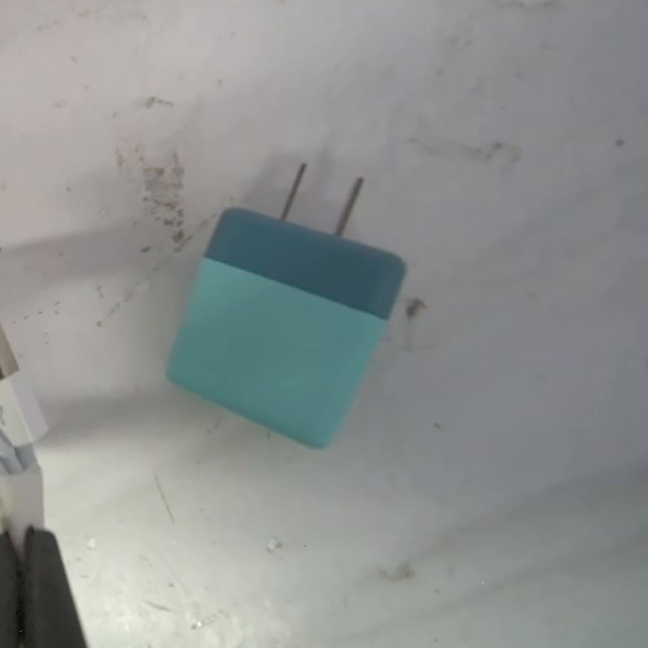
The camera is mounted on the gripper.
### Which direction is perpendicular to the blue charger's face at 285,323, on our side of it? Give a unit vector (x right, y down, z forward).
x=0.15, y=-0.07, z=-0.99

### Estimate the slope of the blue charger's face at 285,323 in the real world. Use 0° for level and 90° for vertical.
4 degrees.

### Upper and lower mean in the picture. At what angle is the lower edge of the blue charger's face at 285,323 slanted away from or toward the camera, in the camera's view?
4 degrees toward.

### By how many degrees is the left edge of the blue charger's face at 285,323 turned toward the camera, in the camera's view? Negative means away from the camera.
5

